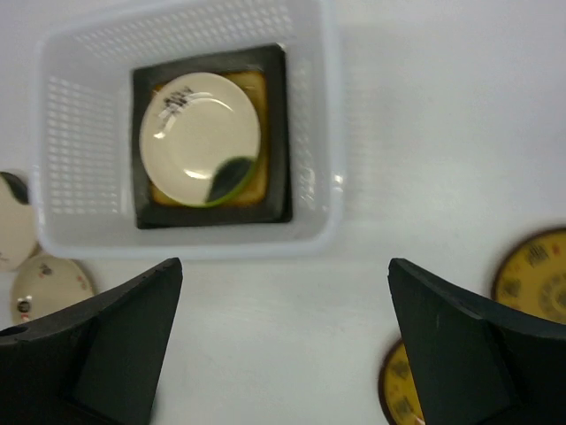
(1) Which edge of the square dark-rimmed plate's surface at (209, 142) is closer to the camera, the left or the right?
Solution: Right.
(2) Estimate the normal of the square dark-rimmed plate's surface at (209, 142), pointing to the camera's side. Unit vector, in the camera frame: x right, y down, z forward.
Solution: x=-0.24, y=-0.01, z=-0.97
